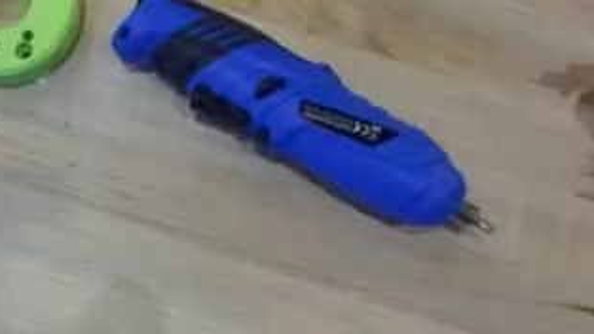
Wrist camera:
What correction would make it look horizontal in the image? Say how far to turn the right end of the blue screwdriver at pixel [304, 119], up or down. turn it up by 32 degrees
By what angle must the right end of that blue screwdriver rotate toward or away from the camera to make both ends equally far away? turn it away from the camera by 3 degrees
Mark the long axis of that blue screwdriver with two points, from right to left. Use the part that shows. [487, 234] and [127, 8]
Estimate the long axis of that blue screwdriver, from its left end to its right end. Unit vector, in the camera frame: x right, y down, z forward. (0.84, 0.55, -0.03)
